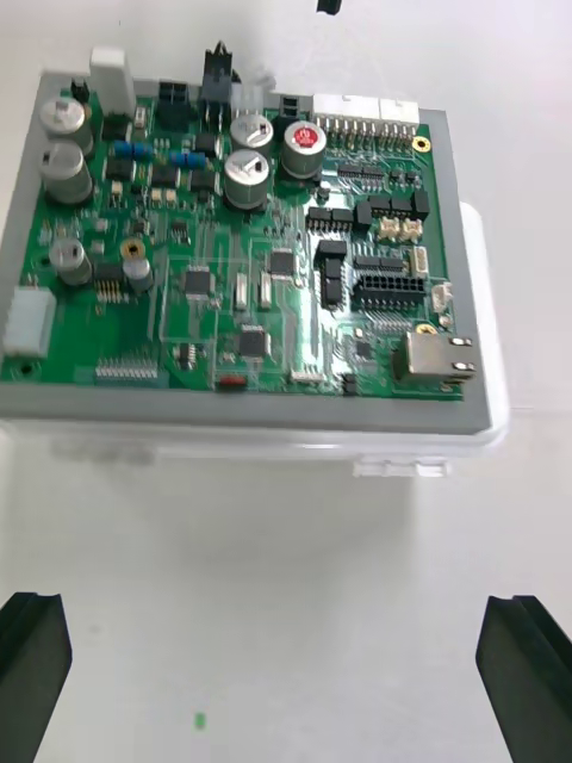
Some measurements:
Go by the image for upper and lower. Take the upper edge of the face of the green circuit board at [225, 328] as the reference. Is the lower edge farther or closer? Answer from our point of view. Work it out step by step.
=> Normal (right, down, forward): [0.12, -0.30, -0.95]
Result: closer
